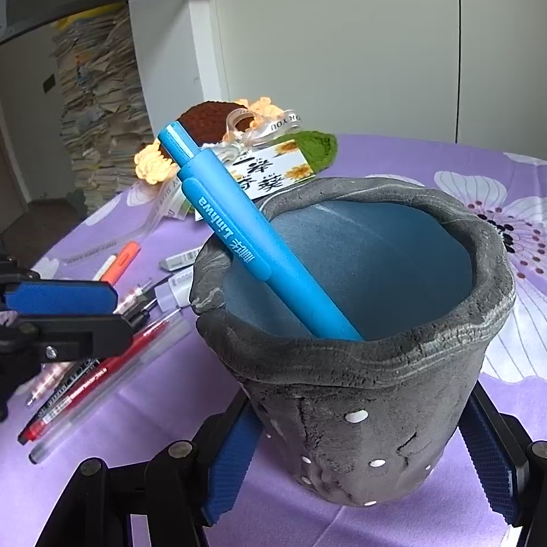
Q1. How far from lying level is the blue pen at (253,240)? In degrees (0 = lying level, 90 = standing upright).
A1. 59 degrees

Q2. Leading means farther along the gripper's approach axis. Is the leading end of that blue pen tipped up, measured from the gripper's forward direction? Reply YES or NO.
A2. NO

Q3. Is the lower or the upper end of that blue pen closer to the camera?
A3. The upper end

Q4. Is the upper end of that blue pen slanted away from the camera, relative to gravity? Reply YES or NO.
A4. YES

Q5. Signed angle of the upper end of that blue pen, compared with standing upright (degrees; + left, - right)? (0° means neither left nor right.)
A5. 26

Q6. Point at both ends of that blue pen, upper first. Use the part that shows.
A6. (162,129) and (351,349)

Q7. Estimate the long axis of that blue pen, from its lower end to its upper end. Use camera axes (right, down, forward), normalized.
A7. (-0.65, -0.72, -0.27)

